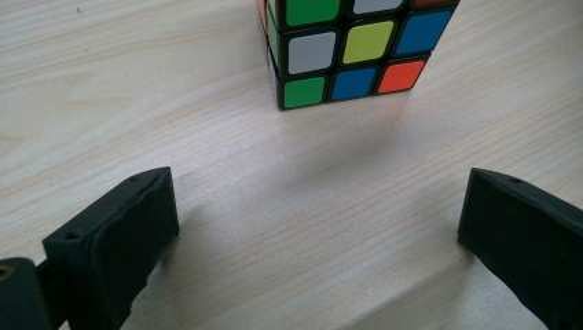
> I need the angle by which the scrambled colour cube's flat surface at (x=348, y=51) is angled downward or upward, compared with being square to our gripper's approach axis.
downward by 41 deg
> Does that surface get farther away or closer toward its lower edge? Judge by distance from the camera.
farther away
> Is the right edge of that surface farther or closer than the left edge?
farther
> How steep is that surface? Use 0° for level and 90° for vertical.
86 deg
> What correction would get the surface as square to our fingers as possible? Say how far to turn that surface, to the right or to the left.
turn it to the left by 14 deg
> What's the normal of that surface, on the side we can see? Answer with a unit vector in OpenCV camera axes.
(0.19, 0.84, -0.51)
